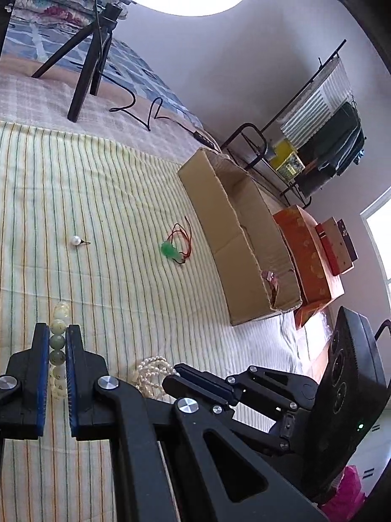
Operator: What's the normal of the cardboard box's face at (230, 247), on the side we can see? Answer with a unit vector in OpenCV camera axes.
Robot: [-0.69, 0.02, -0.72]
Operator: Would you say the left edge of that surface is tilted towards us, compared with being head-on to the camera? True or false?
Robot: False
